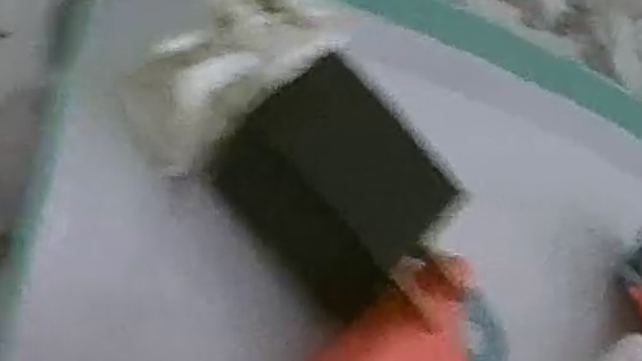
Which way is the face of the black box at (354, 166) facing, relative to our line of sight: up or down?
up
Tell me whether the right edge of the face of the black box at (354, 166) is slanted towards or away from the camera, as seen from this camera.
away from the camera
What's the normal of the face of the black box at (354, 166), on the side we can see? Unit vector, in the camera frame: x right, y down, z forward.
(0.38, -0.46, -0.80)
